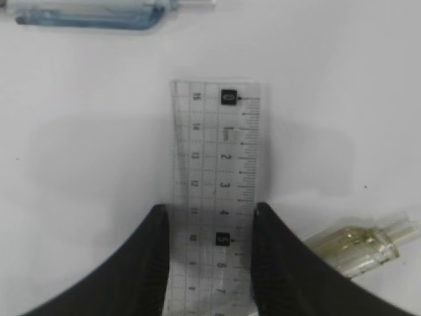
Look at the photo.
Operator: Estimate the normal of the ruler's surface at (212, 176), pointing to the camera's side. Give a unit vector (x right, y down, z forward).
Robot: (-0.06, 0.25, -0.97)
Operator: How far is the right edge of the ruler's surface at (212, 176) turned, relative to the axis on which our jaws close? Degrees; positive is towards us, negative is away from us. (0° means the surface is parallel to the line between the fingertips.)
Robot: 5
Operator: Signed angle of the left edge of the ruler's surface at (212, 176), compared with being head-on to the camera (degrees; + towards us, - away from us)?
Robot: -3
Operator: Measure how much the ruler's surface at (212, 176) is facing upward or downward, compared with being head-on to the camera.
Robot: Down by 18 deg.
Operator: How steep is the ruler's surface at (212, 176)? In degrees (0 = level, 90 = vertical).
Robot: 5 deg.
